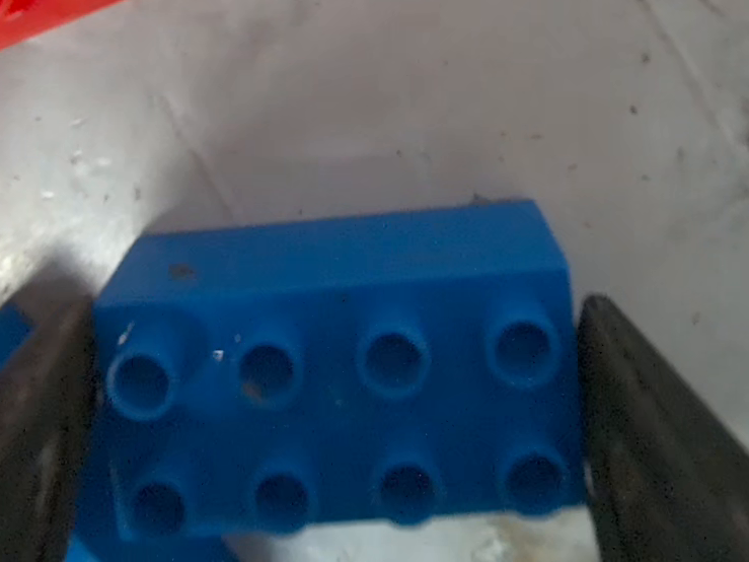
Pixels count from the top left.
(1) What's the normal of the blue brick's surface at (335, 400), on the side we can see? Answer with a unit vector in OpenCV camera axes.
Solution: (0.02, 0.35, -0.94)
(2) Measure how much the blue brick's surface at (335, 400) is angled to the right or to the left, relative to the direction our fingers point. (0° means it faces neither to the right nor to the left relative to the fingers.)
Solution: 3 deg to the left
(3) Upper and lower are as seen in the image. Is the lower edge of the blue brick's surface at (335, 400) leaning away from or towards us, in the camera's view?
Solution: Away from us
